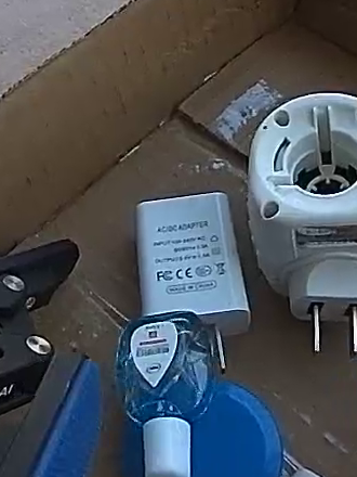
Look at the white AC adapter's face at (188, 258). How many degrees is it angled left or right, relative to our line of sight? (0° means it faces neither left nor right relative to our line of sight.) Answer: 4° left
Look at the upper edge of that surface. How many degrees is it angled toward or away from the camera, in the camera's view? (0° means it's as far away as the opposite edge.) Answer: 27° away
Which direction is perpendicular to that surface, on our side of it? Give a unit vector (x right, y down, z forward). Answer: (-0.08, -0.48, -0.87)
